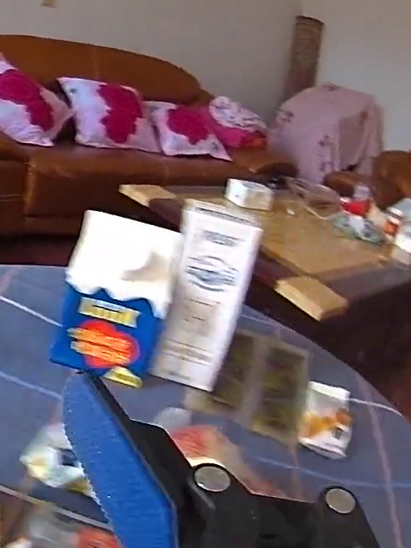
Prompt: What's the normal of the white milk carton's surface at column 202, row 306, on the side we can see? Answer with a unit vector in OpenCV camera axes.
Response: x=-0.02, y=0.33, z=-0.94

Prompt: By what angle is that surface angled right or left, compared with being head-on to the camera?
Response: Left by 2 degrees.

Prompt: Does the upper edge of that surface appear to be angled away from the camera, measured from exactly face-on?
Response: No.

